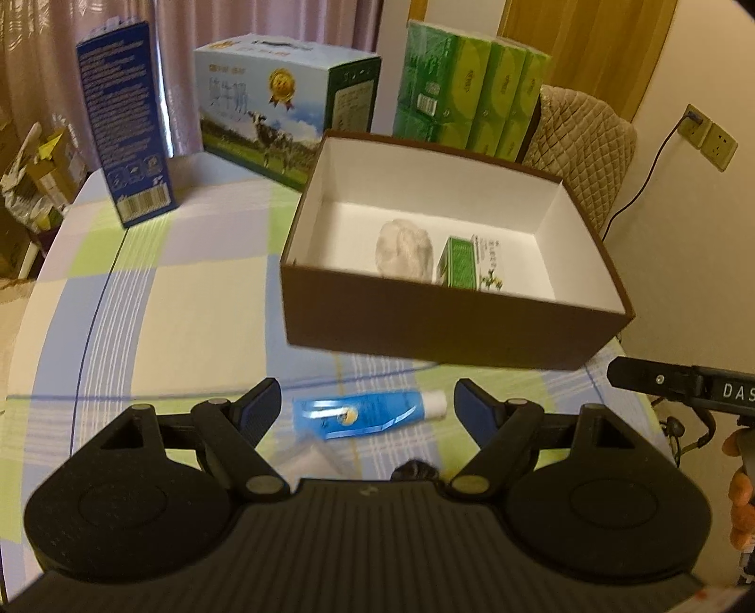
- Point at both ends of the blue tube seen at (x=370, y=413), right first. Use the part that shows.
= (x=447, y=401) and (x=293, y=422)
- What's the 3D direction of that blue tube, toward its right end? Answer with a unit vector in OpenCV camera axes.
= [0.99, -0.15, 0.00]
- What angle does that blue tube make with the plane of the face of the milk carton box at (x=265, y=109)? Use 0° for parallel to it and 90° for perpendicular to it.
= 36°
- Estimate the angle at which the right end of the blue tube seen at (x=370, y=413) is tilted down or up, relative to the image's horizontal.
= Up by 8°
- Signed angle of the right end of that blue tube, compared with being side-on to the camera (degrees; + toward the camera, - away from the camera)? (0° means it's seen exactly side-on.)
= 4
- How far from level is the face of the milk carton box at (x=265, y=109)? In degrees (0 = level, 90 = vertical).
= 90°
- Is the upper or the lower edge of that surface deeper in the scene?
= The lower edge
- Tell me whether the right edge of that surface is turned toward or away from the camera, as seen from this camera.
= Toward the camera
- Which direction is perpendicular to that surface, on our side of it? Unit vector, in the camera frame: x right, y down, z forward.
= [-0.49, 0.64, -0.58]
